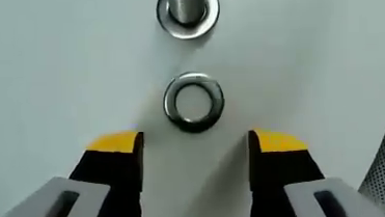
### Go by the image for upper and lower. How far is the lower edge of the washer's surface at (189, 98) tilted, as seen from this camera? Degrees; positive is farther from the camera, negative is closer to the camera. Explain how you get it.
Normal (right, down, forward): [0.01, 0.12, -0.99]
Result: 4

